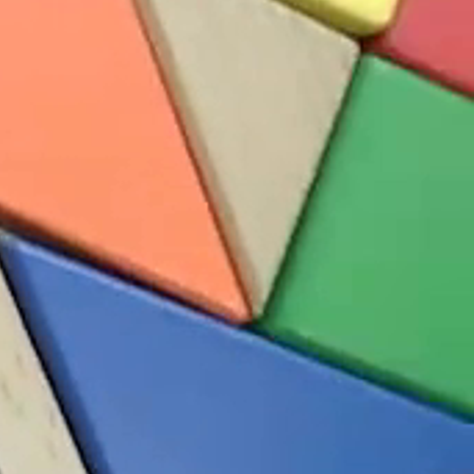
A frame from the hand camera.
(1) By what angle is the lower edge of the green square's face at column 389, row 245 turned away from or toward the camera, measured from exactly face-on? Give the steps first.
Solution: Normal (right, down, forward): x=0.56, y=-0.06, z=-0.82
Result: 4° toward
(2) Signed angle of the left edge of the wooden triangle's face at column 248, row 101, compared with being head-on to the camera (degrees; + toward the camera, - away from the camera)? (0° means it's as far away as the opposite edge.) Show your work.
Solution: Normal (right, down, forward): x=0.57, y=-0.08, z=-0.82
Result: 35
